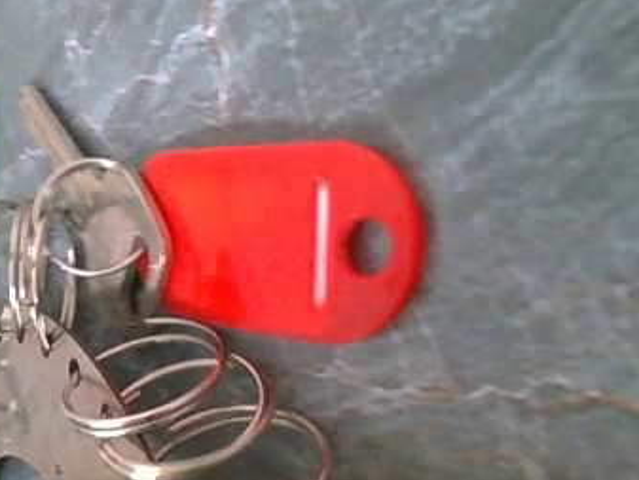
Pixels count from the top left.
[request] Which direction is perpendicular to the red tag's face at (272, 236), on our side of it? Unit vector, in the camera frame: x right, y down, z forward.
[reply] (-0.61, -0.05, -0.79)
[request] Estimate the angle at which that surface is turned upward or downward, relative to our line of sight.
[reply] Up by 3°.
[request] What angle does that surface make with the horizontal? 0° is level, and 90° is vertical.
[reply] 4°.
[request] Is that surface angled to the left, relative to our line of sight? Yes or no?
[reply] Yes.
